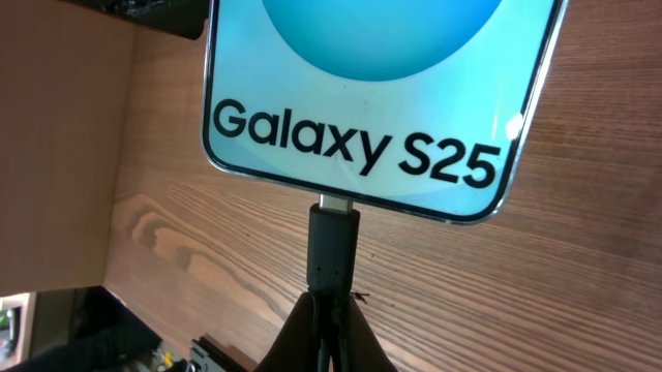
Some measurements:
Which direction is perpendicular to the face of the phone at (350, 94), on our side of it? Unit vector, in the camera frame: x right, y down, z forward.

(-0.28, 0.10, -0.96)

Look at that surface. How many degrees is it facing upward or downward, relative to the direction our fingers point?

up by 19 degrees

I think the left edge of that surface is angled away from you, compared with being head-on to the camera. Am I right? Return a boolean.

true

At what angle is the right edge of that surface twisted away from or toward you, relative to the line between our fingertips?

toward by 16 degrees

